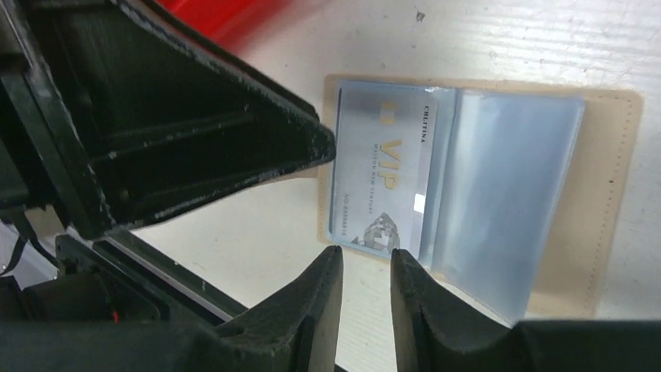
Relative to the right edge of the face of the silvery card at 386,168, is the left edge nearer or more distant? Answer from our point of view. more distant
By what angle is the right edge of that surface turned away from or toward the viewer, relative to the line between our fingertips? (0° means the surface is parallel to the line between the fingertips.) 37 degrees toward
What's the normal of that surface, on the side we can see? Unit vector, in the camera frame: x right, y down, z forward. (-0.67, 0.10, -0.73)
